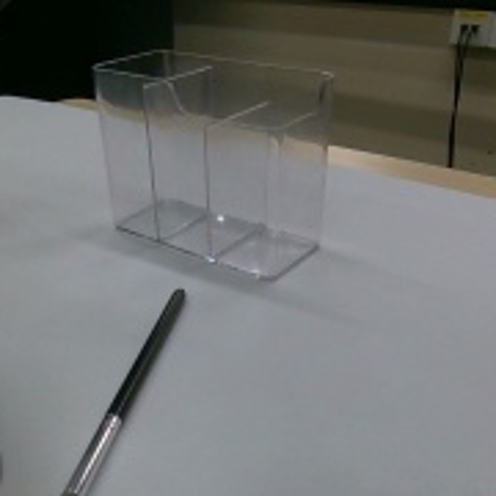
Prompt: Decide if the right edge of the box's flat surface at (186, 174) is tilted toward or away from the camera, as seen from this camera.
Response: Toward.

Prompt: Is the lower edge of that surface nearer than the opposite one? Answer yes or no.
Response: No.

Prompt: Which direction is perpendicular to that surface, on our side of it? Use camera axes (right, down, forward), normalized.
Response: x=-0.58, y=0.38, z=-0.72

